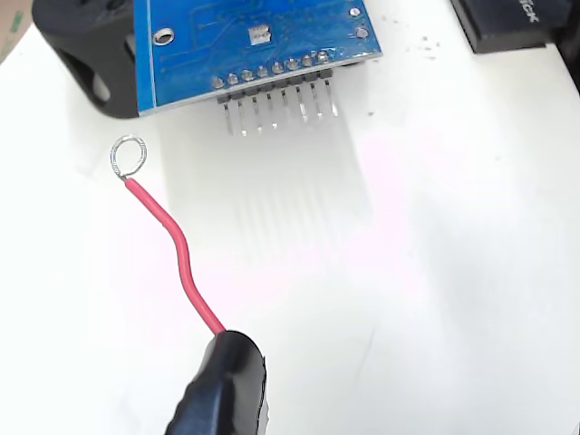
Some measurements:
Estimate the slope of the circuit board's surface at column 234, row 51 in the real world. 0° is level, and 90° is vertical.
0 degrees
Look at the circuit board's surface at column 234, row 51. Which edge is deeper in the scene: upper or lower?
upper
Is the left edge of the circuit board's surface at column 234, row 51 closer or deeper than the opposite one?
deeper
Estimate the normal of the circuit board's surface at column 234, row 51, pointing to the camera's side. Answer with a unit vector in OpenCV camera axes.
x=-0.14, y=-0.37, z=-0.92
